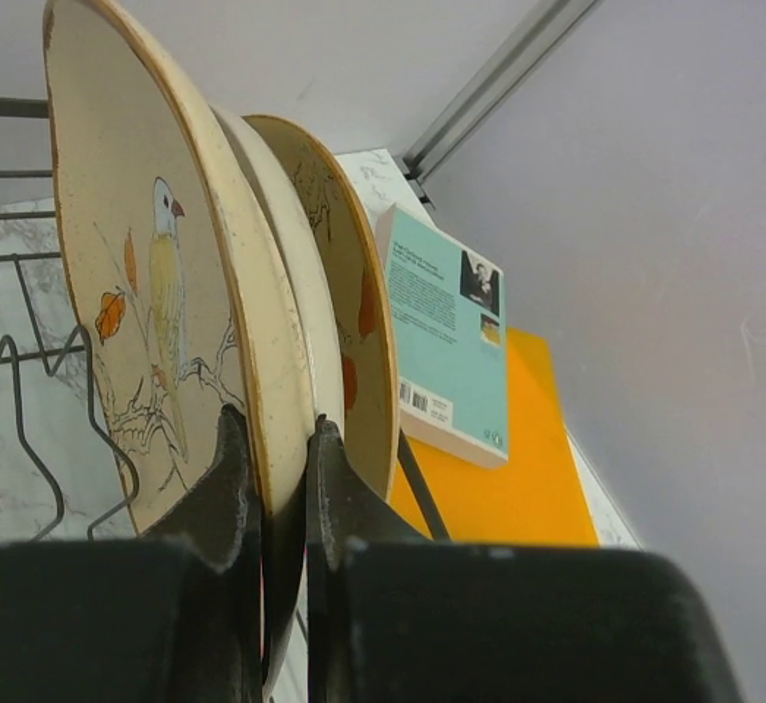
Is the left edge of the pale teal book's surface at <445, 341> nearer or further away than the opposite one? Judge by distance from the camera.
nearer
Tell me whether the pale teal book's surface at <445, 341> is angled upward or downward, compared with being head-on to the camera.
up
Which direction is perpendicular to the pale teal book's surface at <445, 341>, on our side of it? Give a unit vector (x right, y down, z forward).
[0.59, -0.44, -0.68]
